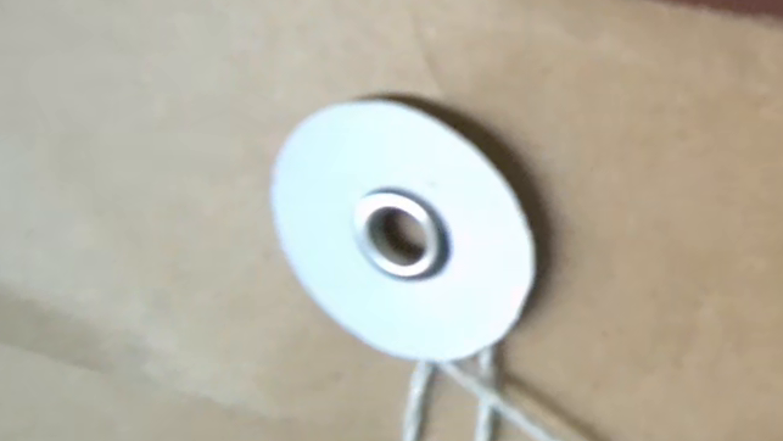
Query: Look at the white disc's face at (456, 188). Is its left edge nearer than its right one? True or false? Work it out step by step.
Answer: Normal (right, down, forward): x=-0.55, y=0.43, z=-0.72
Result: false
